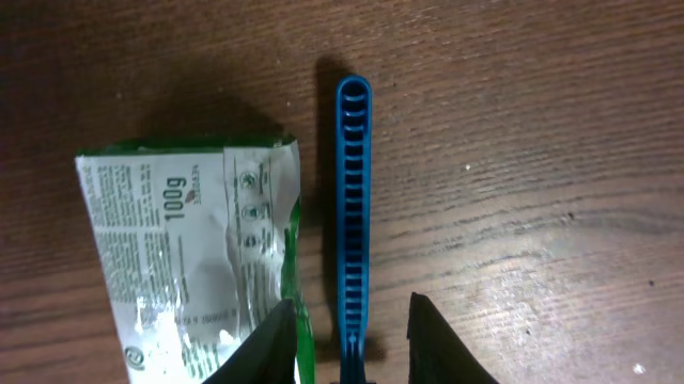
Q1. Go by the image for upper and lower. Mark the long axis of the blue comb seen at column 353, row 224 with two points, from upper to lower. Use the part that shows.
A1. column 355, row 76 and column 351, row 383

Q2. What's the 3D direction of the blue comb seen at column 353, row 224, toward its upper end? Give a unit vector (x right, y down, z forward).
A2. x=0.00, y=-0.97, z=-0.26

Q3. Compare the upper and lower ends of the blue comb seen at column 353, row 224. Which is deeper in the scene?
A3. lower

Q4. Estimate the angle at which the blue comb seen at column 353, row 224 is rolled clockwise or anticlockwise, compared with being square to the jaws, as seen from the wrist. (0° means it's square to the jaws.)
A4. 0 deg

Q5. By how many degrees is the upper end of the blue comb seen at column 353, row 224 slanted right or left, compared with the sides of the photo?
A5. right by 1 deg

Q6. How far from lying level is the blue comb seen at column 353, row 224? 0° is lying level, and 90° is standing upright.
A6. 1 deg

